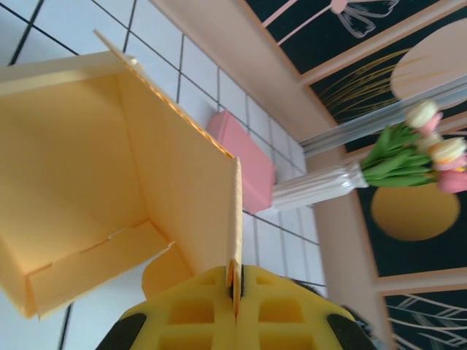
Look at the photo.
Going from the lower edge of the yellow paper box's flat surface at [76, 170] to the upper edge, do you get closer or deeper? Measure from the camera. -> Closer.
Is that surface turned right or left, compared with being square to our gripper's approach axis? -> Right.
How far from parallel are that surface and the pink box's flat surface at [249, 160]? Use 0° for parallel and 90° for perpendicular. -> 50 deg.
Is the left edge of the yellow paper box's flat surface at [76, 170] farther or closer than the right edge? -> Closer.
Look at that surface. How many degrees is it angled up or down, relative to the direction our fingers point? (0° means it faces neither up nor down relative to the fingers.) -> Down by 15 deg.
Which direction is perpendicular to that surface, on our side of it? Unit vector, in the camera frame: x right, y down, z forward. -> [0.60, 0.52, -0.60]
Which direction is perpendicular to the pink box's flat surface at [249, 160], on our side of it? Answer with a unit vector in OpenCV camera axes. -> [0.78, -0.31, -0.54]
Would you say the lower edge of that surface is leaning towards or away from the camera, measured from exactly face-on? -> Towards.
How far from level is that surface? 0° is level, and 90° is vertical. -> 1 deg.
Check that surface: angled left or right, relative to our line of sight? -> Right.
